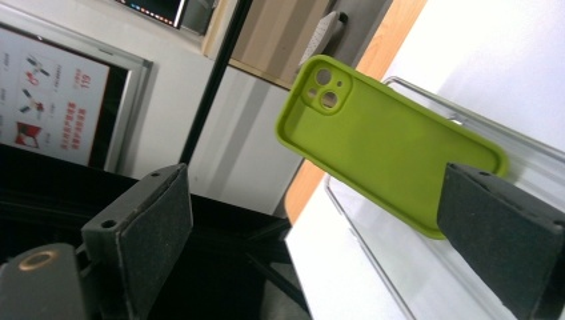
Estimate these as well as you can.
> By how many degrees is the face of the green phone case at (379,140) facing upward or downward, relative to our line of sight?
6° down
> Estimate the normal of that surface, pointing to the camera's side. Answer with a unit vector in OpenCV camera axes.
(-0.41, 0.17, -0.90)
